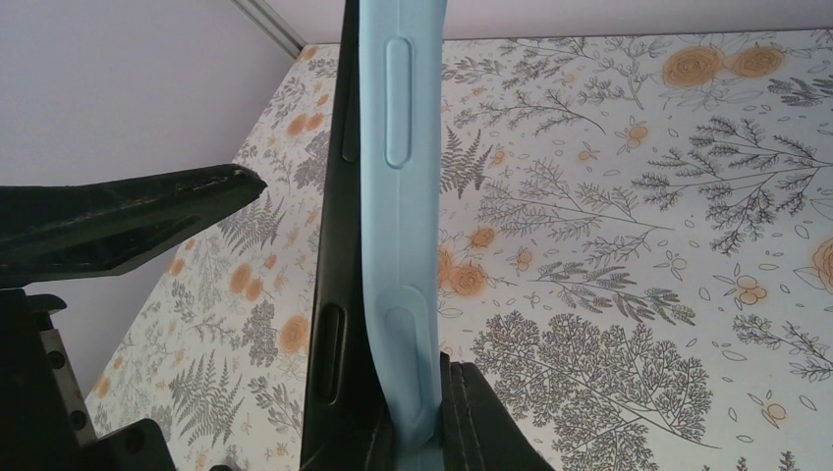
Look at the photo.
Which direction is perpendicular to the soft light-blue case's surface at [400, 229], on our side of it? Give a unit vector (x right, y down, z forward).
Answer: (0.13, 0.17, -0.98)
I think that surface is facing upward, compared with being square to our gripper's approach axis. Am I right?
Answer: yes
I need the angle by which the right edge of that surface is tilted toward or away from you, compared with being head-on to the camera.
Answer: 5° away
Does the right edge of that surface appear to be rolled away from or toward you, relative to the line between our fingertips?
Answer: away
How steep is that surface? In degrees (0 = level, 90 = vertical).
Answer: 54°
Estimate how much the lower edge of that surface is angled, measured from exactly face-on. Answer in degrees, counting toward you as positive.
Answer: -9
